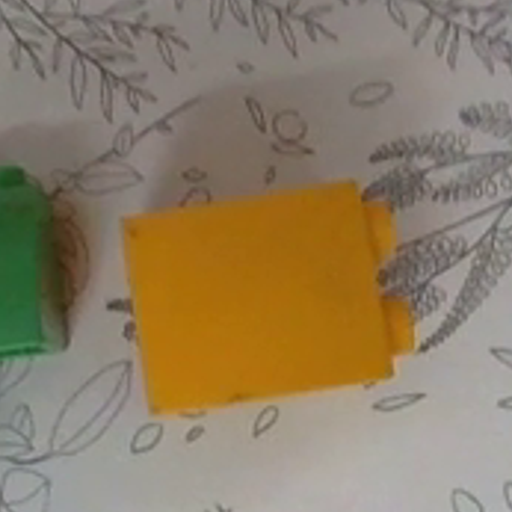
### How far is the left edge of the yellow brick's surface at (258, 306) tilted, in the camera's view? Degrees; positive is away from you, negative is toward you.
-1

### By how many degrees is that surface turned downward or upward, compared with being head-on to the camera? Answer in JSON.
{"direction": "up", "degrees": 4}

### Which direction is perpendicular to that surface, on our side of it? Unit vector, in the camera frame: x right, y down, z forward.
x=0.02, y=-0.11, z=-0.99

